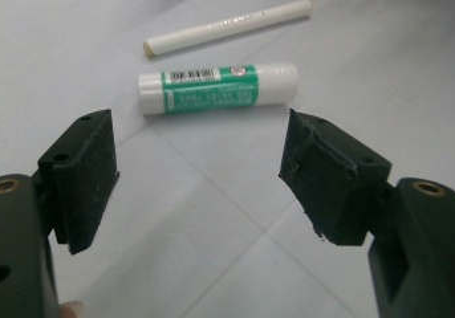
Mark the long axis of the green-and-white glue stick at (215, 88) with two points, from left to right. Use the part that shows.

(138, 95) and (297, 81)

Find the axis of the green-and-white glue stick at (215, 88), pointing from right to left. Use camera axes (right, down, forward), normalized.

(-0.97, 0.10, -0.21)

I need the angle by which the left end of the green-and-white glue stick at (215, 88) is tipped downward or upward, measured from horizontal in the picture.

5° down

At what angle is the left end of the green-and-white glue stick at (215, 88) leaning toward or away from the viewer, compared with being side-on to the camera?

12° toward

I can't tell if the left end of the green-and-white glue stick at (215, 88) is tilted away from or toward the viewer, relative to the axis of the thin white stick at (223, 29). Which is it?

away

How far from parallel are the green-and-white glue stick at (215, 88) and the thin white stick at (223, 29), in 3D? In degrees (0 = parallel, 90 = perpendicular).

15°

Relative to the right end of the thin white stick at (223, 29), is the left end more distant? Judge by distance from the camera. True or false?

false

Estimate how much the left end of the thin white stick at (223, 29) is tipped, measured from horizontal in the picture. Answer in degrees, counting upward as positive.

-13

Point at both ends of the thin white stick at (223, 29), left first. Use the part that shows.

(143, 48) and (312, 9)

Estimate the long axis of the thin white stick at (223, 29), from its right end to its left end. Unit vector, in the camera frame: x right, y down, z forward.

(-0.89, 0.30, -0.35)

